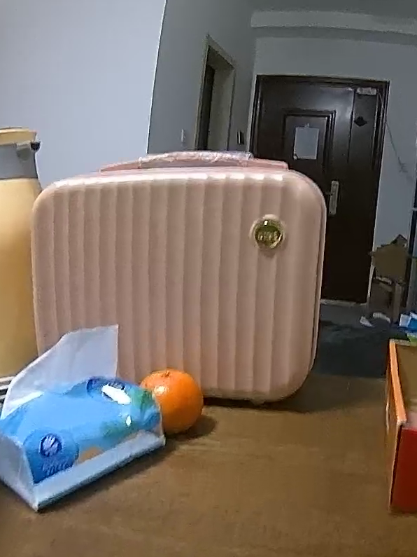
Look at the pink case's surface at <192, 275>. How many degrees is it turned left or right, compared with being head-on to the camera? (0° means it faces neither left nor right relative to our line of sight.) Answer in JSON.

{"direction": "left", "degrees": 15}

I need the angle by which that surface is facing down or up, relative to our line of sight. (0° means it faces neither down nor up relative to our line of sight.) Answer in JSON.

{"direction": "down", "degrees": 8}

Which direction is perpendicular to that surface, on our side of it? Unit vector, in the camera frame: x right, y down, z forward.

[-0.23, 0.14, -0.96]

